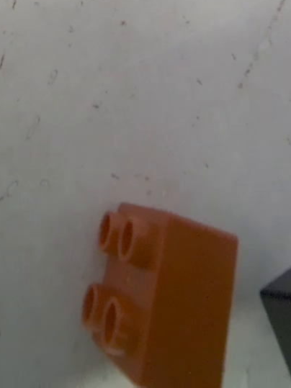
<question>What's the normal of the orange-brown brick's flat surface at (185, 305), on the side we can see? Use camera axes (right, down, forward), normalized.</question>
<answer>(0.40, 0.08, -0.91)</answer>
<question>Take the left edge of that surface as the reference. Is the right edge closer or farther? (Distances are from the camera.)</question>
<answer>Farther.</answer>
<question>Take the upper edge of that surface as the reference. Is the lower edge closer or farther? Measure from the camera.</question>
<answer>Farther.</answer>
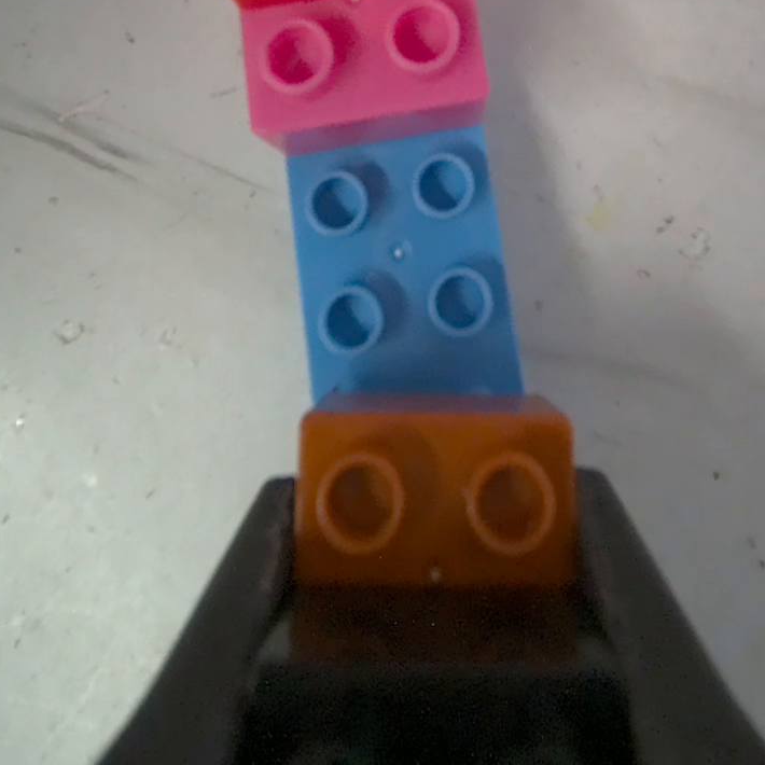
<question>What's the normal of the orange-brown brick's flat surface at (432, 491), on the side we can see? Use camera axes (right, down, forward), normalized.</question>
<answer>(-0.10, 0.20, -0.98)</answer>
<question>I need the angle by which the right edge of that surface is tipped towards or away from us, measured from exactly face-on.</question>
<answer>Towards us by 2 degrees.</answer>
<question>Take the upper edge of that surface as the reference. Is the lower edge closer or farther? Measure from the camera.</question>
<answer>Farther.</answer>
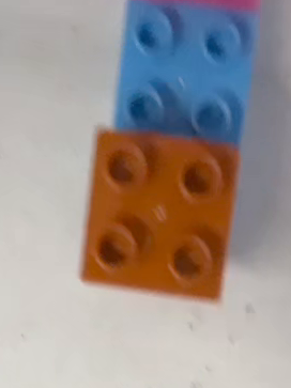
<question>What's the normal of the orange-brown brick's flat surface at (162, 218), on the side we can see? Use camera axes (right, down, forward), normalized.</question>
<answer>(-0.15, -0.14, -0.98)</answer>
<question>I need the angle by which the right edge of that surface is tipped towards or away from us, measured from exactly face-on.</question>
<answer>Towards us by 7 degrees.</answer>
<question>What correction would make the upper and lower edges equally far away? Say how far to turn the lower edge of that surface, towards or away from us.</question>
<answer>Turn it away from us by 6 degrees.</answer>
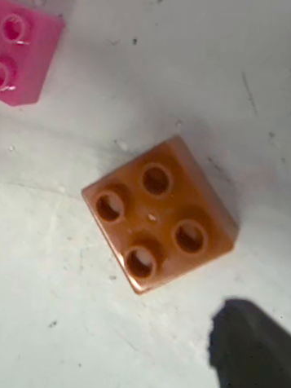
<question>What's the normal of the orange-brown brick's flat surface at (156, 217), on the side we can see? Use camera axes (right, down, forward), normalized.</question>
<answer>(-0.20, 0.17, -0.96)</answer>
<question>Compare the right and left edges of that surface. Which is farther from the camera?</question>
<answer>The left edge.</answer>
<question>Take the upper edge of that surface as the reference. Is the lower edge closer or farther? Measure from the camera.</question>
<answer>Farther.</answer>
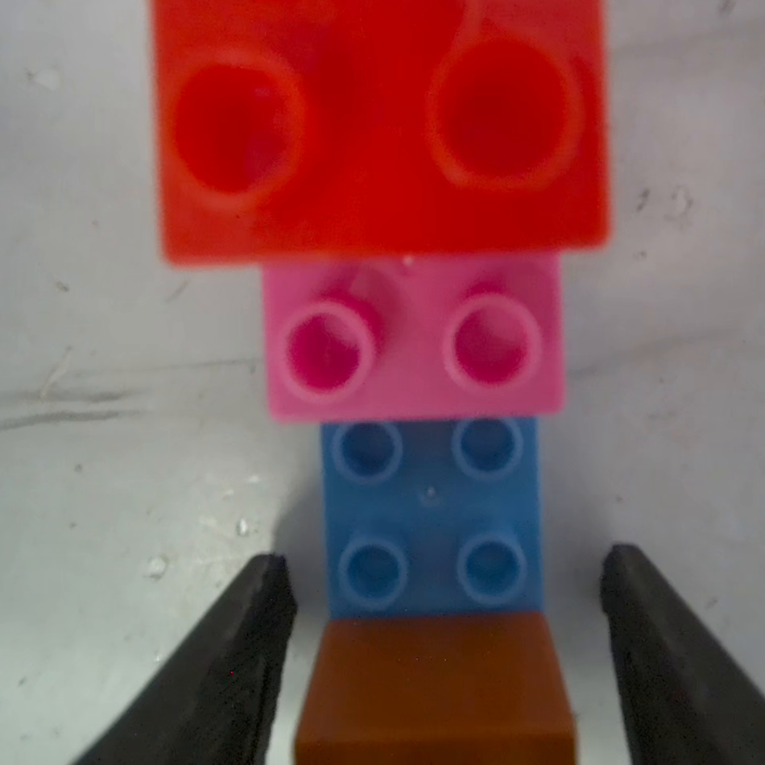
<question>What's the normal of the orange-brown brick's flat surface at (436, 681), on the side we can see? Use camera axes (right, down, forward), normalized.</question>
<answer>(-0.05, -0.96, -0.28)</answer>
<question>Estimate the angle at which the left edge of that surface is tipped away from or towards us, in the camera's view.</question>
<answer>Away from us by 3 degrees.</answer>
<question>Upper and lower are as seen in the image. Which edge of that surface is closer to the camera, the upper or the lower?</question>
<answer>The lower edge.</answer>
